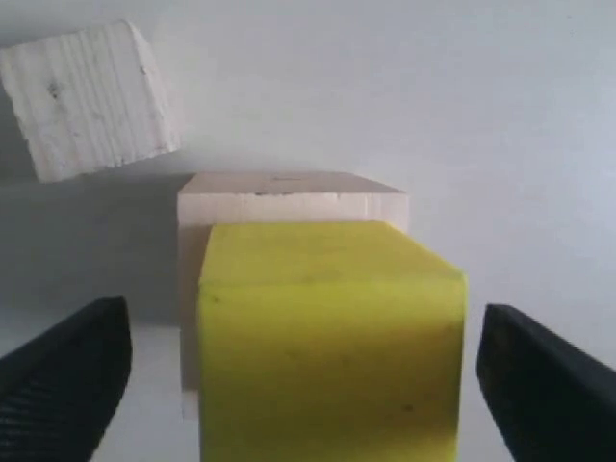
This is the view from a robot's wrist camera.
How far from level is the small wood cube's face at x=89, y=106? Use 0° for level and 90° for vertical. 0°.
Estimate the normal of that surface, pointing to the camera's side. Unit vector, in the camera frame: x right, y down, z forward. [0.14, 0.20, -0.97]
